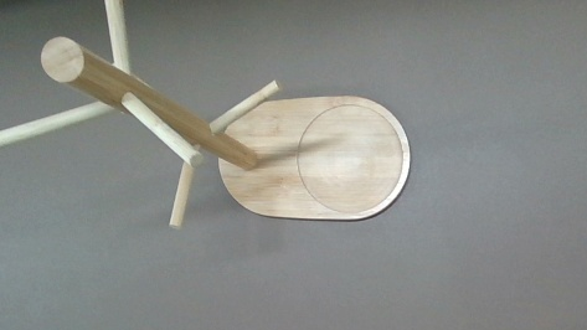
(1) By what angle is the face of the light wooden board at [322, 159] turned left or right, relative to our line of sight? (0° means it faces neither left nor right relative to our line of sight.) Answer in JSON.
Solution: {"direction": "left", "degrees": 13}
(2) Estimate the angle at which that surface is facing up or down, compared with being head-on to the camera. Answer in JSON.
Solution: {"direction": "up", "degrees": 8}
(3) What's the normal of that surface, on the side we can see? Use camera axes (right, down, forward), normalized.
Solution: [-0.28, -0.12, -0.95]
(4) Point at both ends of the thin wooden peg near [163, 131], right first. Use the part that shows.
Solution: [200, 163] and [123, 96]
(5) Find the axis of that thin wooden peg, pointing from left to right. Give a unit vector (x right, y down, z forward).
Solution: [0.65, 0.52, -0.55]
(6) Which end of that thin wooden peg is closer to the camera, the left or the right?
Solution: Right.
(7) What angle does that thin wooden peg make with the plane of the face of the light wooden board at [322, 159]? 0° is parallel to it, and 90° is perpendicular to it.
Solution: 16°.
